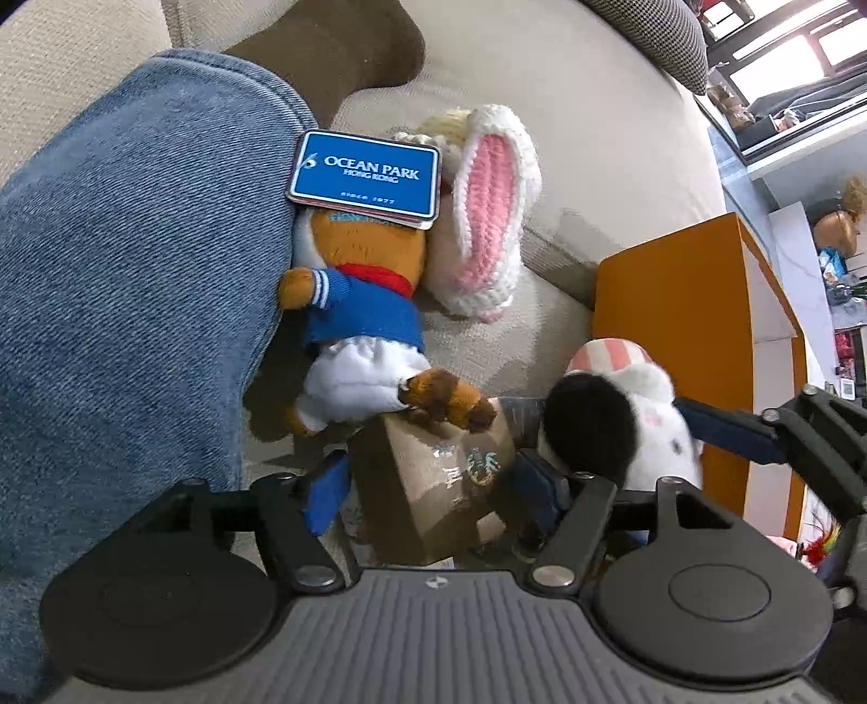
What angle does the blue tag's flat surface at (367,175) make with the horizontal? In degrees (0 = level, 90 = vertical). 4 degrees
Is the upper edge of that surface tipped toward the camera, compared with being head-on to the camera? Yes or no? no
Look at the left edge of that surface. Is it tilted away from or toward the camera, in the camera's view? toward
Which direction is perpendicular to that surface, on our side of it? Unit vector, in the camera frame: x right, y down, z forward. [0.35, -0.18, -0.92]
